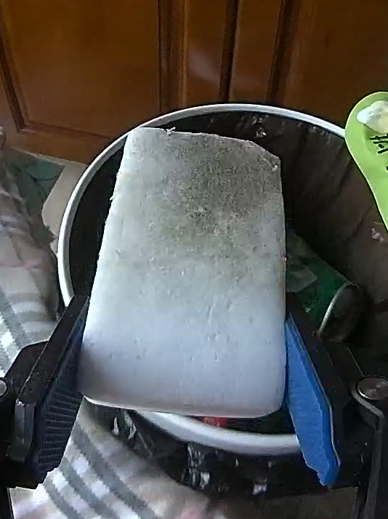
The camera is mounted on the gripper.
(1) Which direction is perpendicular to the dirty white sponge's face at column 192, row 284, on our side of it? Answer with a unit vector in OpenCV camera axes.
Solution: [0.10, -0.42, -0.90]
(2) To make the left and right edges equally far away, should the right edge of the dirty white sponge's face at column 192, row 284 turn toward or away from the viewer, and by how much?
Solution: turn it toward the viewer by 6 degrees
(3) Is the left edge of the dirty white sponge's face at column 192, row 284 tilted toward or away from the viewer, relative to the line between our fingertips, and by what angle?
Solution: toward the viewer by 3 degrees
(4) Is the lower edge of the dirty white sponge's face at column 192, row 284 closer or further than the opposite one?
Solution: closer
